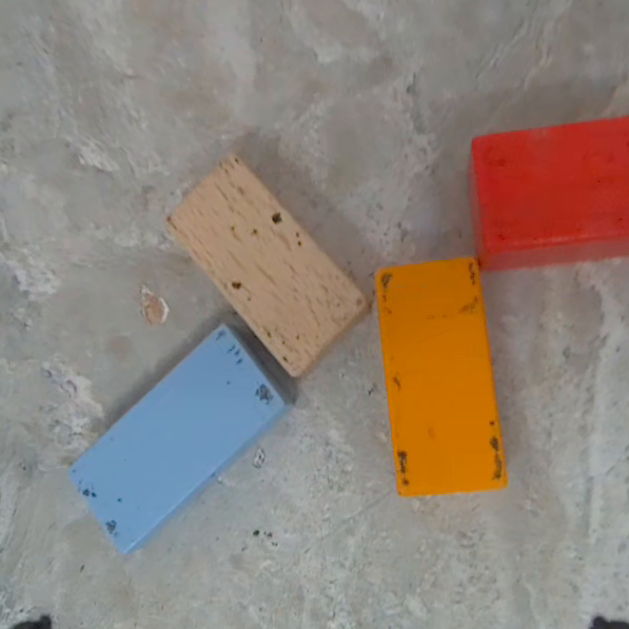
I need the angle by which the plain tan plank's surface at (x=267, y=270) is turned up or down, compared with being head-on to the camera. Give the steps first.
Normal (right, down, forward): x=-0.16, y=-0.09, z=-0.98
Result: 9 degrees up
